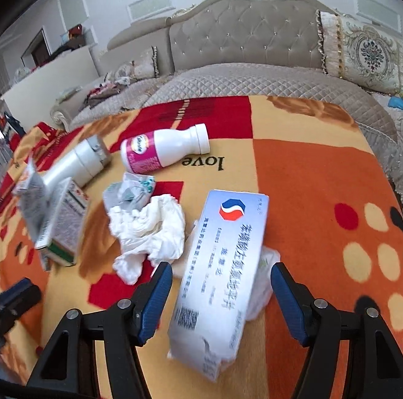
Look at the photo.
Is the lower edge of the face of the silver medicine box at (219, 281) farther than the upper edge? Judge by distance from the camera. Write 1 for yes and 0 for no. 0
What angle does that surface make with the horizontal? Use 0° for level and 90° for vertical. 7 degrees
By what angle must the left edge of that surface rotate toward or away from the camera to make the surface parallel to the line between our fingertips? turn it toward the camera by 15 degrees
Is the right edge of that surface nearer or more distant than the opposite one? nearer
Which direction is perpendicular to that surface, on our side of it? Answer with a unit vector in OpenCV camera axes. (-0.32, -0.56, -0.76)
